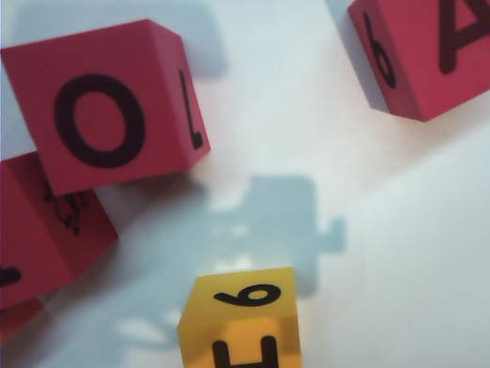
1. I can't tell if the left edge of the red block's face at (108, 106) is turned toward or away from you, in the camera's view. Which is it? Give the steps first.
Normal (right, down, forward): (-0.08, 0.20, -0.98)
Result: away from me
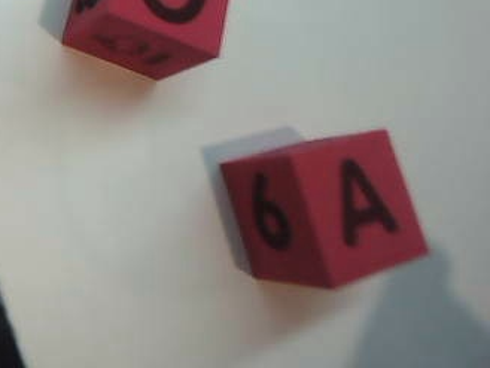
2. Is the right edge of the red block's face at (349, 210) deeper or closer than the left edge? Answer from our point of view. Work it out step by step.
Normal (right, down, forward): (0.57, -0.08, -0.82)
Result: deeper
